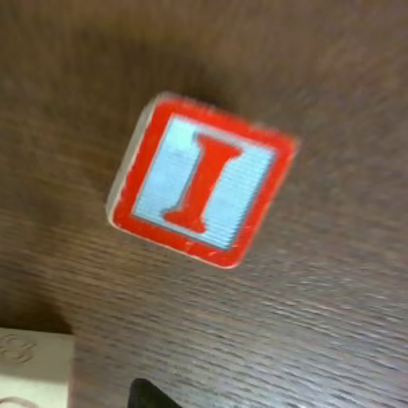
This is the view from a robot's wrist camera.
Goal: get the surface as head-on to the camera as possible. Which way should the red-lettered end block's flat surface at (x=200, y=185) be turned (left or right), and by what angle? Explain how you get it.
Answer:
Normal (right, down, forward): (0.19, 0.13, -0.97)
Result: turn it 10° left
